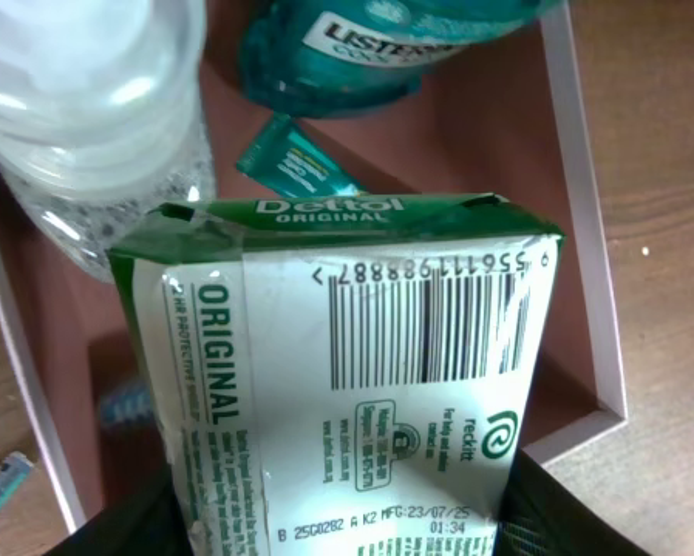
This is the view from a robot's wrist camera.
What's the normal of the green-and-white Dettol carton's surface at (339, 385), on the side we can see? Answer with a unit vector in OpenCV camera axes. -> x=0.14, y=0.36, z=-0.92
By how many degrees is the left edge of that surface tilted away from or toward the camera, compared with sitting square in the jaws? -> 8 degrees toward
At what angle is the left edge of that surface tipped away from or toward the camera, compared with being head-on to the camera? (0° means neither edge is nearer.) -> 8 degrees toward
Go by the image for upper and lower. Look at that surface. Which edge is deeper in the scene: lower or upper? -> Lower
